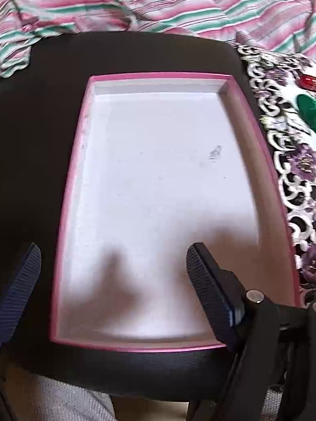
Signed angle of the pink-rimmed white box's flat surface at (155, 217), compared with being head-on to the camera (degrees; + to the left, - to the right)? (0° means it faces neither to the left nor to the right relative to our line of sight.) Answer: -3
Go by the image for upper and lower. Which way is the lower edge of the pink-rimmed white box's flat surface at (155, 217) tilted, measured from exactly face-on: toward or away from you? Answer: toward
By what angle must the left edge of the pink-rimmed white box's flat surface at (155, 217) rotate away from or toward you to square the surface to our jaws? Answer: turn it toward me by 7°
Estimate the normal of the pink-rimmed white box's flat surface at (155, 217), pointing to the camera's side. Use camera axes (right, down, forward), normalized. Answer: x=0.05, y=-0.43, z=-0.90
